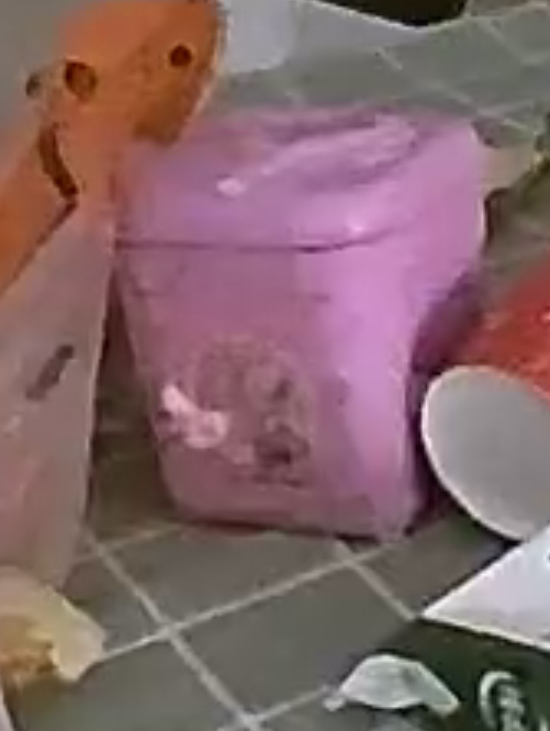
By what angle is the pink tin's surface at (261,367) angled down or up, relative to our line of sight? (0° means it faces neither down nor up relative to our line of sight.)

Down by 32°.

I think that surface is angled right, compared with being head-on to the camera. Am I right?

No.

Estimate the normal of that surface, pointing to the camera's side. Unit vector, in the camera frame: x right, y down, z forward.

x=-0.42, y=0.49, z=-0.77

